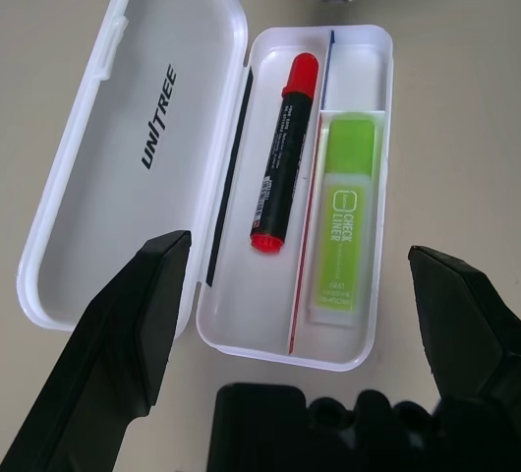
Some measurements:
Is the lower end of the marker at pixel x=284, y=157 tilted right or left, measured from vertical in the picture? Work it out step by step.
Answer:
Ends: lower x=262, y=252; upper x=308, y=53
Result: Left.
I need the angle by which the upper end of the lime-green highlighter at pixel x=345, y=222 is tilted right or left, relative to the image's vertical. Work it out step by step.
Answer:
Ends: upper x=351, y=117; lower x=338, y=324
Result: 4° right.
